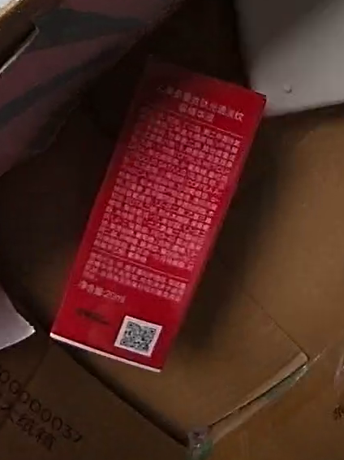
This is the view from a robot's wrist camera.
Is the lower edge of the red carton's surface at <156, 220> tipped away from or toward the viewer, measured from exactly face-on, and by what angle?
away from the viewer by 10°
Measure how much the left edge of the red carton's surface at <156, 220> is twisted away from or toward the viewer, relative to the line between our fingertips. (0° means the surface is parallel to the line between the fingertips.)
away from the viewer by 1°
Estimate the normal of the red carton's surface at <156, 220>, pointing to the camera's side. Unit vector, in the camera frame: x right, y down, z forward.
x=-0.01, y=0.19, z=-0.98
